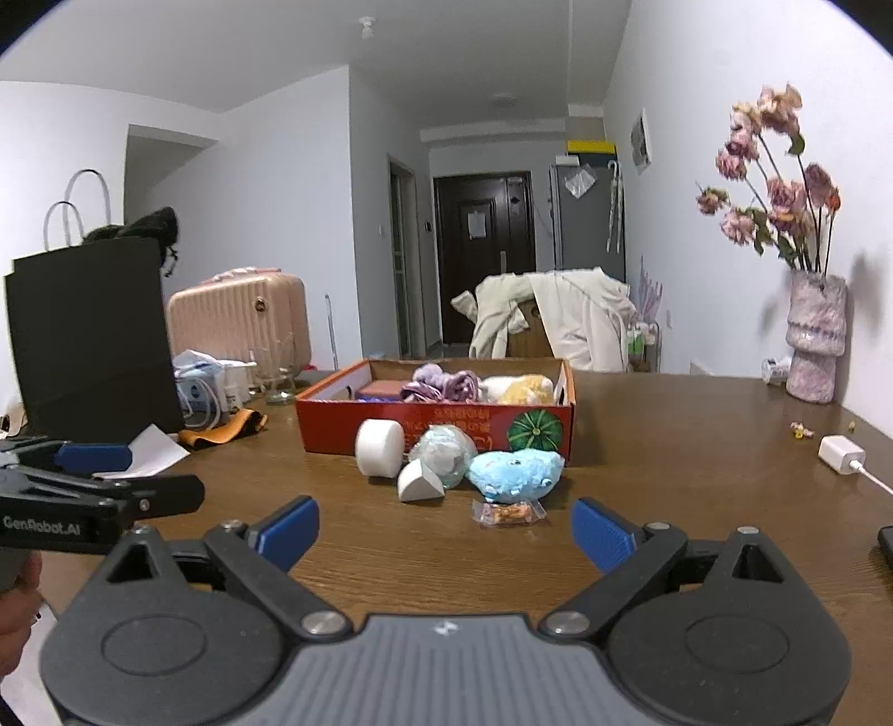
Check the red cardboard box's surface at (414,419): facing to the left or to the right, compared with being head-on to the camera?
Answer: to the left
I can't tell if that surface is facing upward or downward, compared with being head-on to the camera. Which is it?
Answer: downward
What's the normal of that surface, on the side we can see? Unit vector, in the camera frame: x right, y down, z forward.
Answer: x=-0.23, y=0.28, z=-0.93
